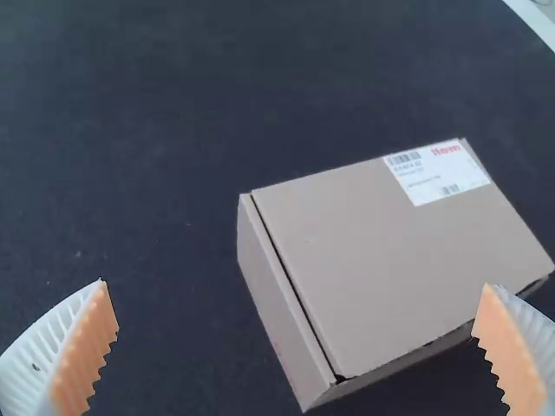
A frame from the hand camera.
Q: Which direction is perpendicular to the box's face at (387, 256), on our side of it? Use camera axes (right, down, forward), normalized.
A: (0.07, -0.55, -0.83)
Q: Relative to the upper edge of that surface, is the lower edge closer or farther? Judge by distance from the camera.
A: closer
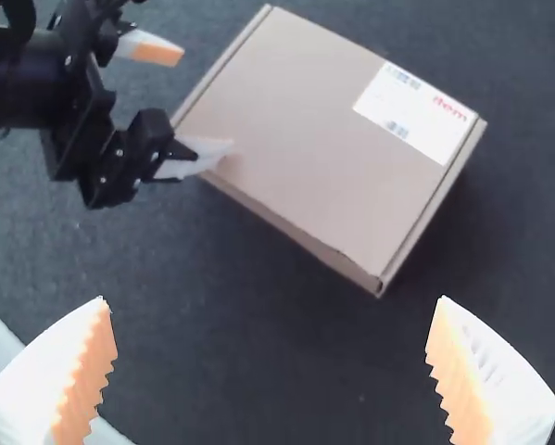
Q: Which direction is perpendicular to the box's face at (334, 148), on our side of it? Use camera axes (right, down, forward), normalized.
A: (-0.14, -0.24, -0.96)
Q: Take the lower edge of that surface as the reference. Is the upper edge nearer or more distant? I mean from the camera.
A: more distant
